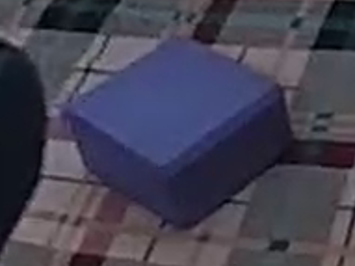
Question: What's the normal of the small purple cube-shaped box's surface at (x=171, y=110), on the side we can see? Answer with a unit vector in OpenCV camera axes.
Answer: x=-0.19, y=-0.74, z=-0.64

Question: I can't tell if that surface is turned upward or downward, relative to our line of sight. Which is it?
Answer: Upward.

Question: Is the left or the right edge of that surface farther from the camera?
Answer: The left edge.

